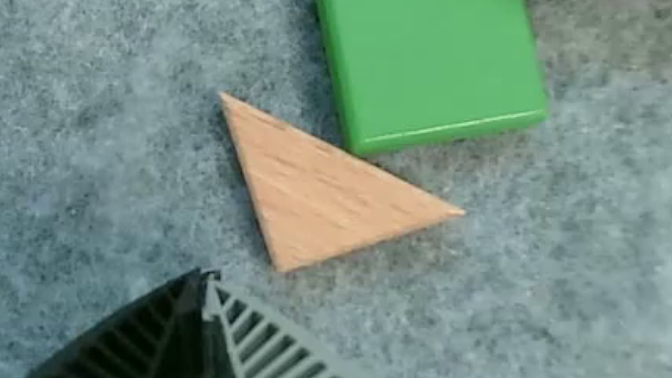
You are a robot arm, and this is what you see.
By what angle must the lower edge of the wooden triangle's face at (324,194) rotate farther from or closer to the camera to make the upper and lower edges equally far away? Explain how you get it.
Normal (right, down, forward): x=0.08, y=-0.06, z=-0.99
Result: turn it 3° farther from the camera
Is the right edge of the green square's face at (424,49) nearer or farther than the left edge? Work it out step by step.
Normal (right, down, forward): x=0.12, y=-0.09, z=-0.99
Result: farther
